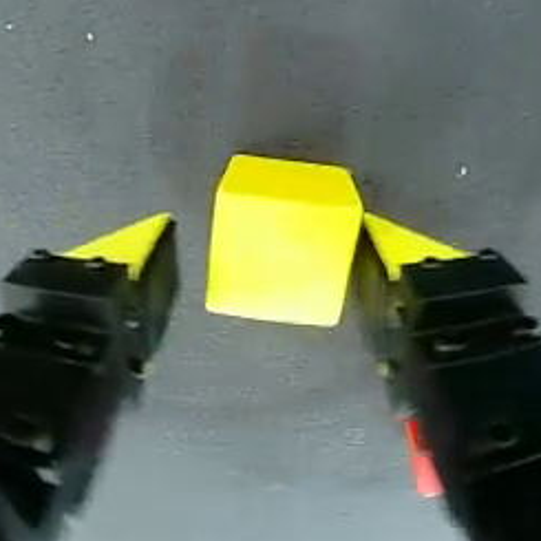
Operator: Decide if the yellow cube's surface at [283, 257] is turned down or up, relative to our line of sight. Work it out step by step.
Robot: Normal (right, down, forward): x=-0.04, y=0.49, z=-0.87
Result: down
